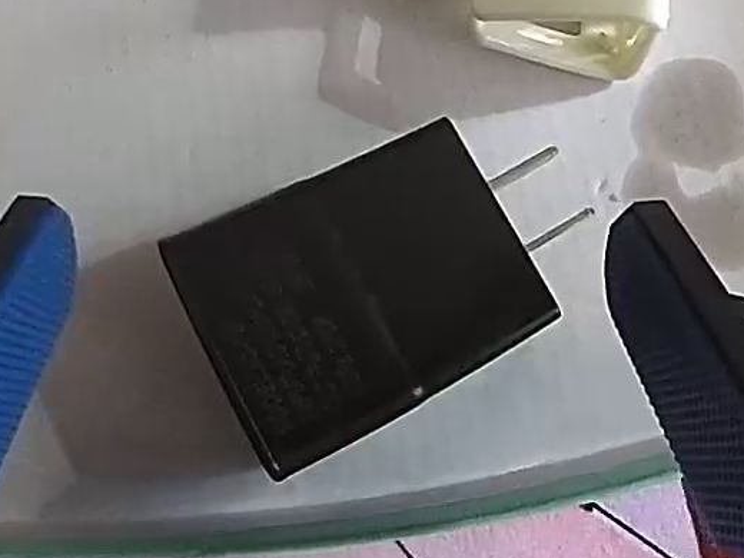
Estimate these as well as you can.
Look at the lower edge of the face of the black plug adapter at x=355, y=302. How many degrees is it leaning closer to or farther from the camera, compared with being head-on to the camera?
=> closer by 7°
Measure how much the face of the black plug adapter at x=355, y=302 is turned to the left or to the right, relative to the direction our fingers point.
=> left by 5°
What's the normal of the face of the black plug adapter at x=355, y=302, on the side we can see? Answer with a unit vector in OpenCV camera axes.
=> (-0.02, -0.16, -0.99)
